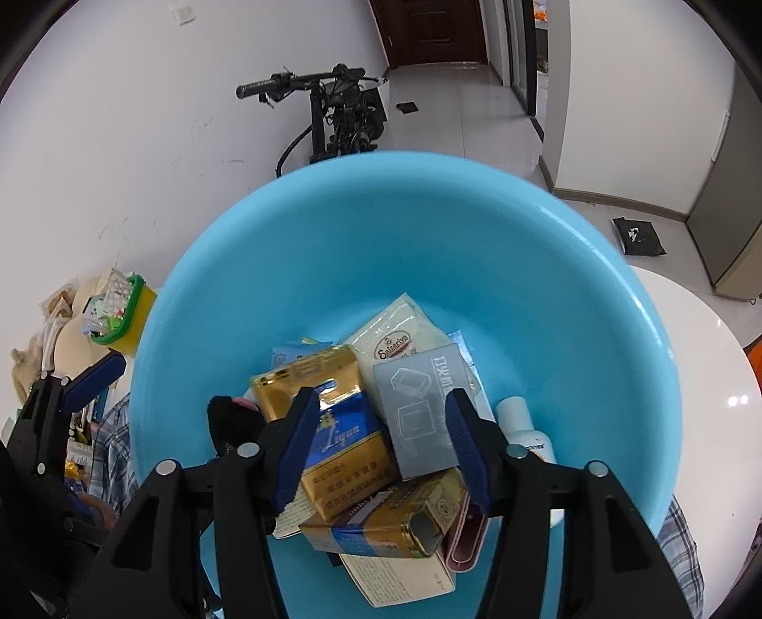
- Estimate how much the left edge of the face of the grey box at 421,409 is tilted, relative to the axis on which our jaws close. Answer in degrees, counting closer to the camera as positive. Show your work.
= Normal (right, down, forward): [-0.12, -0.35, -0.93]
Line between the fingertips: [1.00, 0.00, 0.01]
Result: -7
